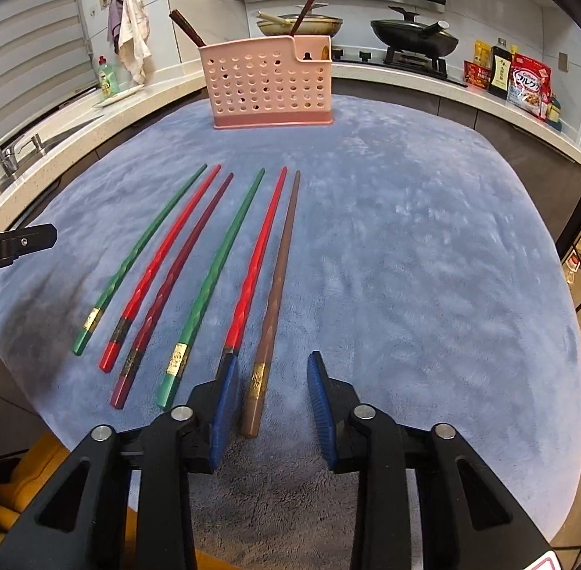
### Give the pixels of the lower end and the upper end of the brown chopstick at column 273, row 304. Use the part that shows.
column 248, row 438 and column 298, row 170

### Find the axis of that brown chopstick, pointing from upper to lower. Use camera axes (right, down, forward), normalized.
x=-0.12, y=0.79, z=-0.60

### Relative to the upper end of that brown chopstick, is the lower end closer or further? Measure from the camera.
Closer

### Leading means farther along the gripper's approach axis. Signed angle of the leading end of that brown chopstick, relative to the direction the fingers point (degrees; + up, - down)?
40

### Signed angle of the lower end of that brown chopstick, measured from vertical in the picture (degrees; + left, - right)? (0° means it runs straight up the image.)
11

